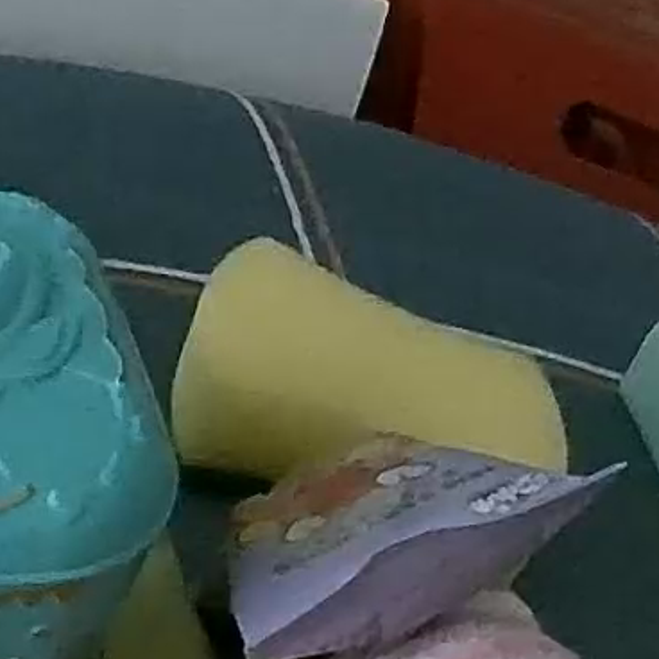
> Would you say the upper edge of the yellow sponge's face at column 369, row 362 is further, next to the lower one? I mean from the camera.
yes
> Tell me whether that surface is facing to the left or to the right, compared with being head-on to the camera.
to the right
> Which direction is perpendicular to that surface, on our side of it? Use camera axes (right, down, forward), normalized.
x=0.34, y=-0.75, z=-0.57
